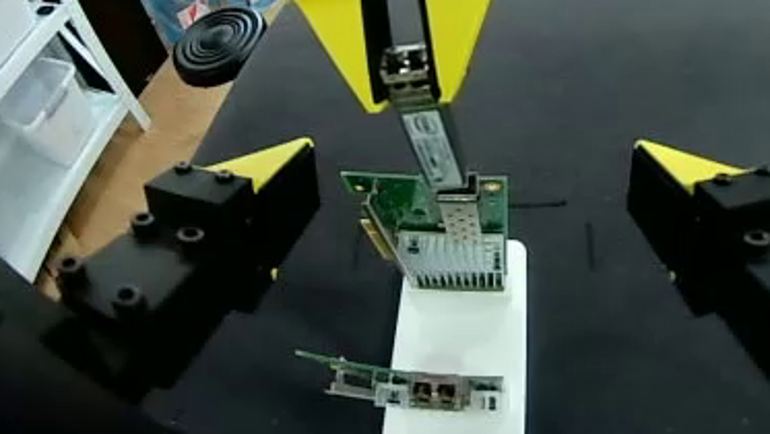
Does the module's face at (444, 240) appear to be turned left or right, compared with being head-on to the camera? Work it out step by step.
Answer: Normal (right, down, forward): x=-0.17, y=0.88, z=-0.45
Result: Left.
